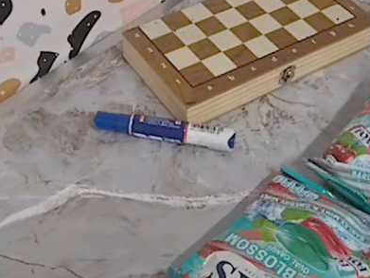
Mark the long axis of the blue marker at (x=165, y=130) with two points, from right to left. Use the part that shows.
(x=235, y=141) and (x=94, y=118)
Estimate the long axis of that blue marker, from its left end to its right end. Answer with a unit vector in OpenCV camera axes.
(0.98, 0.15, -0.15)
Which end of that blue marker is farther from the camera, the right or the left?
left
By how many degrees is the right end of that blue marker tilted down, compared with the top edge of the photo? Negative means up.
9
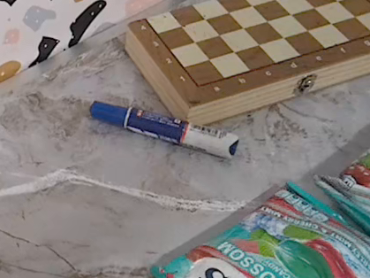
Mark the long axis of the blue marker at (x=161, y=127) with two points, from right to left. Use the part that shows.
(x=236, y=149) and (x=91, y=107)
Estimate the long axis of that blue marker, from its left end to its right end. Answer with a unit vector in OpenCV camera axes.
(0.95, 0.29, -0.09)
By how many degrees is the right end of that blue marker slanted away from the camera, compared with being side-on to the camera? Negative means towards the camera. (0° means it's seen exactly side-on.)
-8
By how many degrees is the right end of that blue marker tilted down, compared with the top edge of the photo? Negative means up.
16
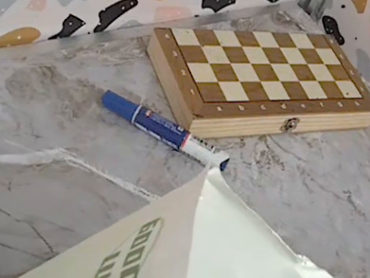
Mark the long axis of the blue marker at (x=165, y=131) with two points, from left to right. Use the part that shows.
(x=102, y=95) and (x=226, y=166)
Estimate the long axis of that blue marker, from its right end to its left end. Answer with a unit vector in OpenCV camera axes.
(-0.87, -0.48, 0.12)
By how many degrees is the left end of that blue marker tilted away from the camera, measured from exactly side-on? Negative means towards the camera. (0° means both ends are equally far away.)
9
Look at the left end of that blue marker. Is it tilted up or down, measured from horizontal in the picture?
up
